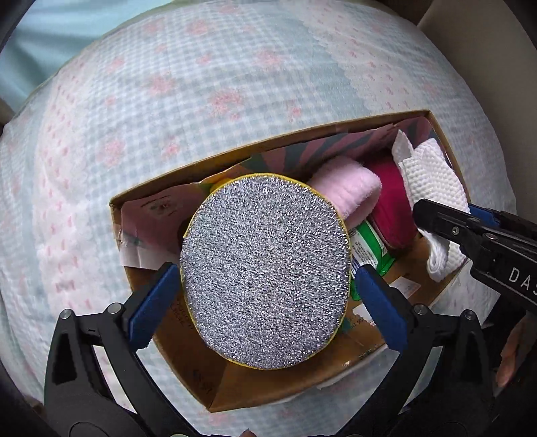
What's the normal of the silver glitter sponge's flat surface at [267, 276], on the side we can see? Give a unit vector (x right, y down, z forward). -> x=-0.07, y=-0.13, z=-0.99
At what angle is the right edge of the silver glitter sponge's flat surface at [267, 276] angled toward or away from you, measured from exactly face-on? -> 5° toward
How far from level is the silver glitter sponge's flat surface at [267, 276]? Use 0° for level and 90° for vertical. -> 10°
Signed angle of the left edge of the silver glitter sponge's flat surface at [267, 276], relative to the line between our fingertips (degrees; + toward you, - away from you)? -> -5
